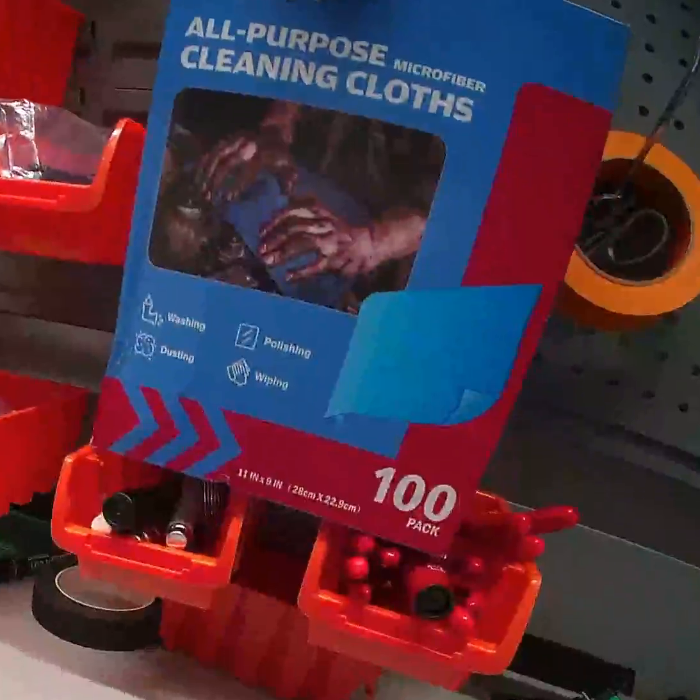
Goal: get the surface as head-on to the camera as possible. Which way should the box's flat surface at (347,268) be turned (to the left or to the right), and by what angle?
turn it 3 degrees to the right
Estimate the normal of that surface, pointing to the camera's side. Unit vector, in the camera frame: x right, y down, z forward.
(-0.05, 0.07, -1.00)
